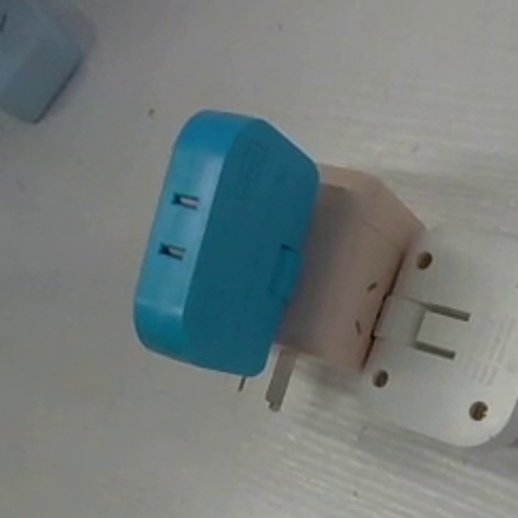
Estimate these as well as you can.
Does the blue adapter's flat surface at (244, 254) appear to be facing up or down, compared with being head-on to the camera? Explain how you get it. Normal (right, down, forward): [0.81, 0.19, -0.55]
Result: down
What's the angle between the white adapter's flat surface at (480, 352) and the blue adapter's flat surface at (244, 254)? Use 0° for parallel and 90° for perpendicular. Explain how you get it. Normal (right, down, forward): [-0.56, -0.32, -0.76]
Other normal: [0.81, 0.19, -0.55]
Result: 85 degrees
